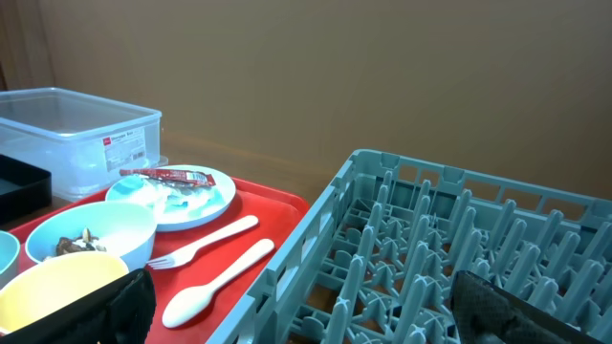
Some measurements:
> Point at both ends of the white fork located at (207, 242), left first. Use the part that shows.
(151, 270) and (256, 216)
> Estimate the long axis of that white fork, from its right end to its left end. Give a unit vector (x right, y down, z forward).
[-0.62, 0.27, -0.73]
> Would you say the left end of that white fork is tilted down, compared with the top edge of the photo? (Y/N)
Y
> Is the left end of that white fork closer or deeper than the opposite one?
Closer.
